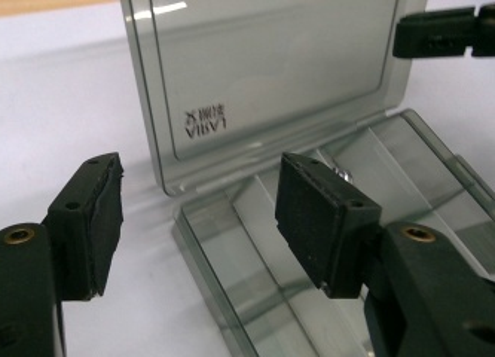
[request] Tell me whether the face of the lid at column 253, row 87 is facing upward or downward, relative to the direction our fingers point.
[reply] Downward
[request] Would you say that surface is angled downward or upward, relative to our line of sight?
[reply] Downward
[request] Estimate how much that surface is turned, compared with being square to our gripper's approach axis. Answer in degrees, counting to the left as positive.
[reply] -28
